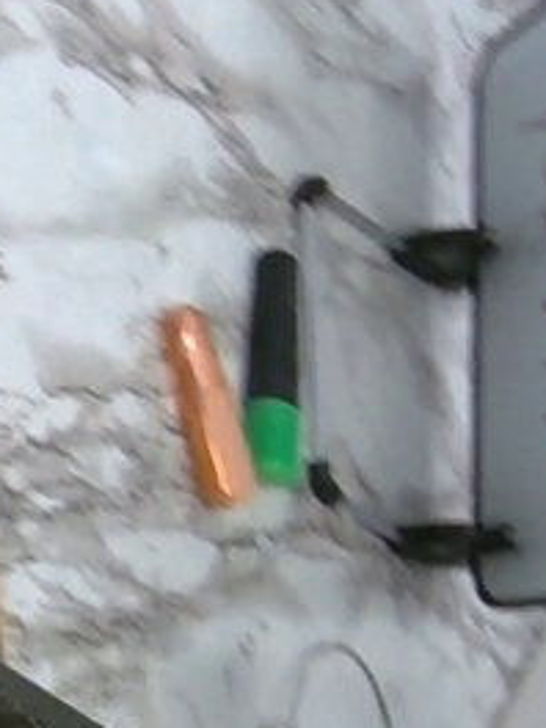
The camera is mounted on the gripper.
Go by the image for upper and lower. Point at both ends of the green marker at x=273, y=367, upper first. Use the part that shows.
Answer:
x=273, y=249 and x=273, y=484
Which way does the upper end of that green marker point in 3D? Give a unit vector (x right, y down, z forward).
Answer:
[-0.02, -0.92, 0.38]
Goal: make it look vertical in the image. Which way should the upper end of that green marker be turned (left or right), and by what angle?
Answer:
0 degrees.
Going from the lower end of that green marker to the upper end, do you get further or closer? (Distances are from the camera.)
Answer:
Further.
